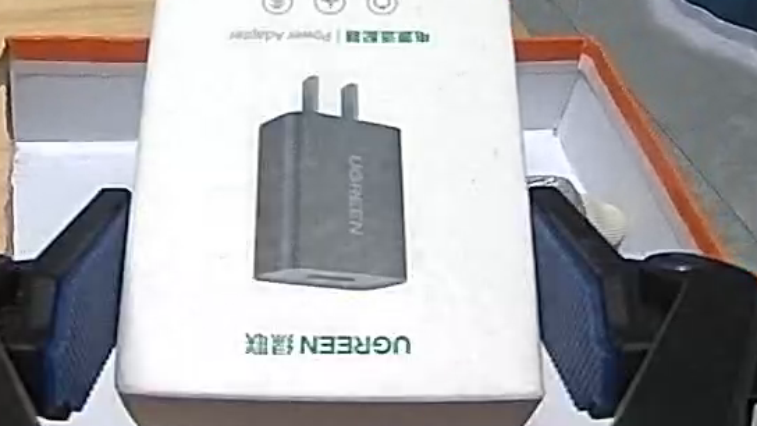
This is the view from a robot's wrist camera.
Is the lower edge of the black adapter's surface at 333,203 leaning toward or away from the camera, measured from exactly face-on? toward the camera
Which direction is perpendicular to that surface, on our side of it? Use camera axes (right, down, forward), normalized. (0.02, -0.43, -0.90)
